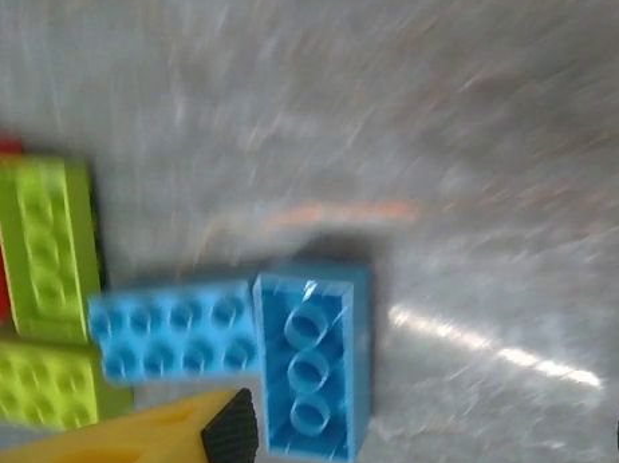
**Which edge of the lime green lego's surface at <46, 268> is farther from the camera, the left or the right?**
The left edge

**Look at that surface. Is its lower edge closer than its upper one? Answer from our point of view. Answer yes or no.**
No

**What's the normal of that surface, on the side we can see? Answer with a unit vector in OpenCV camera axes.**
[-0.31, 0.26, -0.91]

